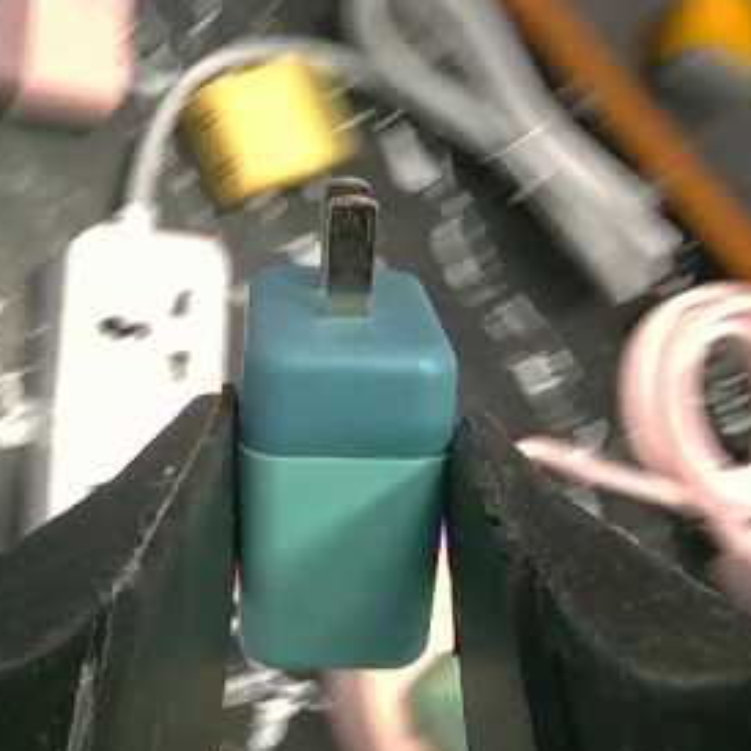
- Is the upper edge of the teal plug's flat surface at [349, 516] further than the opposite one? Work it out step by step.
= Normal (right, down, forward): (0.06, 0.37, -0.93)
Result: No
